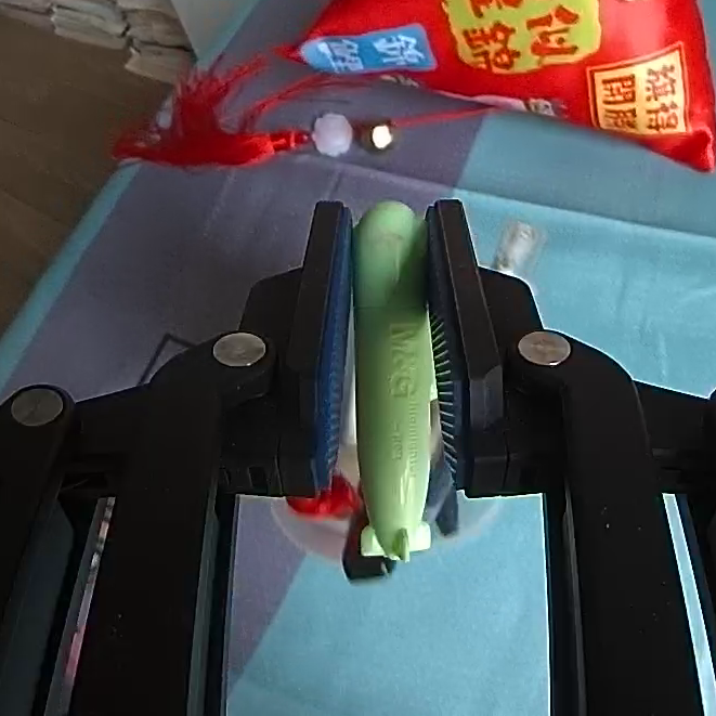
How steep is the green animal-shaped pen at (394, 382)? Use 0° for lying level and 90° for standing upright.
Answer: 21 deg.
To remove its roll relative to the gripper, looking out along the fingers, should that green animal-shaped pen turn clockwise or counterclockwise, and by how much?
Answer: 0 deg.
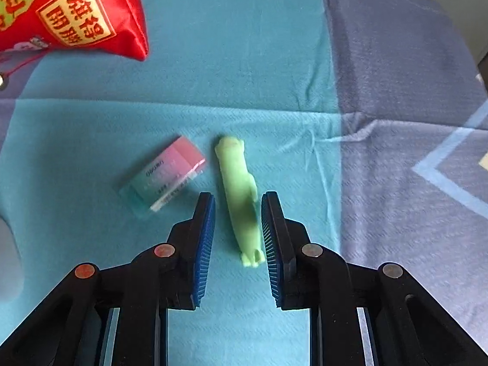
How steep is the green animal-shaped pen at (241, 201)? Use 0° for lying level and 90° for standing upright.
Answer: 3 deg.
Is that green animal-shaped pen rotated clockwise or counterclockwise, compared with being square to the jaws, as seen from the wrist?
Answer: Counterclockwise.
